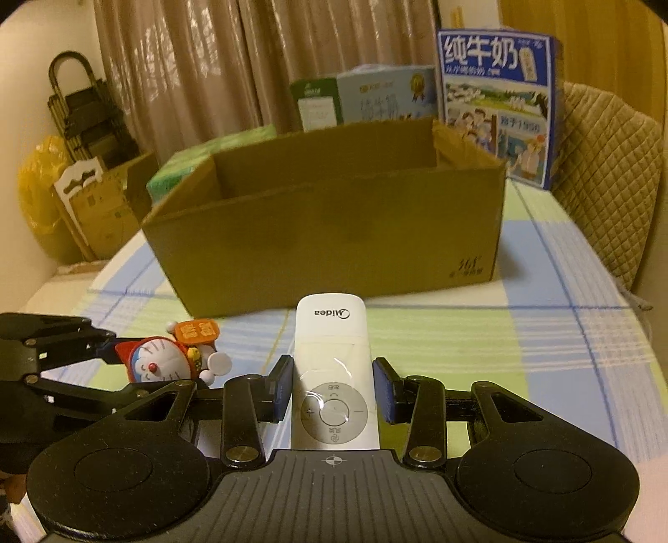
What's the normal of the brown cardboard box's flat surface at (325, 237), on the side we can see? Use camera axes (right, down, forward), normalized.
[0.01, 0.62, -0.78]
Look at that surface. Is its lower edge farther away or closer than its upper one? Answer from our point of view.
farther away
